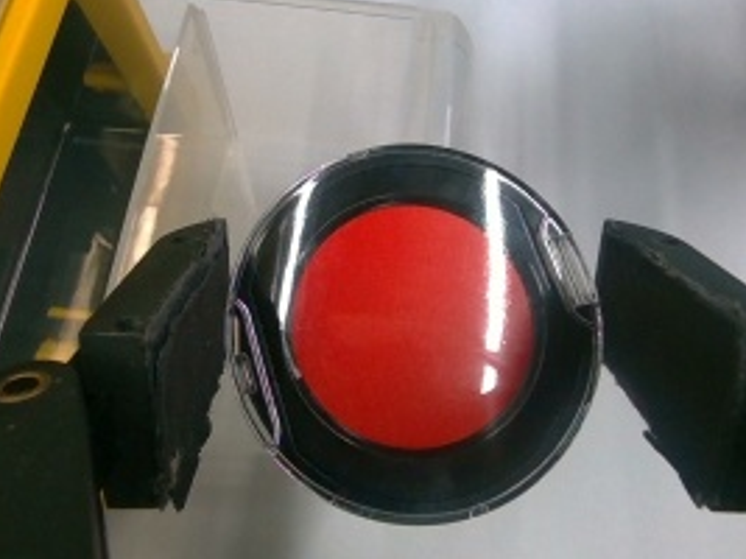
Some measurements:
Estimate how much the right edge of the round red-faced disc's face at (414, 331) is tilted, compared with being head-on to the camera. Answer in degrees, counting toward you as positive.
-5
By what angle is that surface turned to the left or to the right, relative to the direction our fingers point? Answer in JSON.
{"direction": "none", "degrees": 0}
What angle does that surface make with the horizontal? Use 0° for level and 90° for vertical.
5 deg
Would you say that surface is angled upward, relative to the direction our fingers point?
Yes
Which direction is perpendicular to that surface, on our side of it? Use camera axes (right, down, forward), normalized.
[0.02, -0.20, -0.98]
